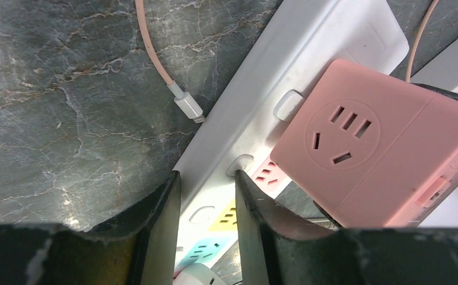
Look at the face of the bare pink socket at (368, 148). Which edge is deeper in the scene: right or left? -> the left edge
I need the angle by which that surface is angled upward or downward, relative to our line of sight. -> 10° upward
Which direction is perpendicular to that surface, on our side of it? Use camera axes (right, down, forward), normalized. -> (-0.71, -0.19, -0.68)
